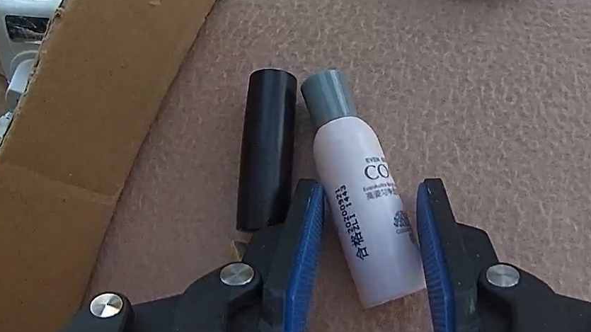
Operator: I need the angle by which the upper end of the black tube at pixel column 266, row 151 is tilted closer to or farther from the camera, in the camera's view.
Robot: 15 degrees farther.
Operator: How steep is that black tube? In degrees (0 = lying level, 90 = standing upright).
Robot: 0 degrees.
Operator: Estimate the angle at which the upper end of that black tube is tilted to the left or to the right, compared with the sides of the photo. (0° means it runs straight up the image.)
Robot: 6 degrees right.
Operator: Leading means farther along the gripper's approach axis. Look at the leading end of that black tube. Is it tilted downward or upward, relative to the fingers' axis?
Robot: Up.
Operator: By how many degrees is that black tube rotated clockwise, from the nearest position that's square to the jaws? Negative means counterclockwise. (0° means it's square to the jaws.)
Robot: 2
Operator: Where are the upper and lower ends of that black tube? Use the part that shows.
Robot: column 276, row 69 and column 259, row 233
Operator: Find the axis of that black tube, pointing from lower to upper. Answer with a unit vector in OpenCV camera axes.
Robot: x=0.08, y=-0.97, z=0.23
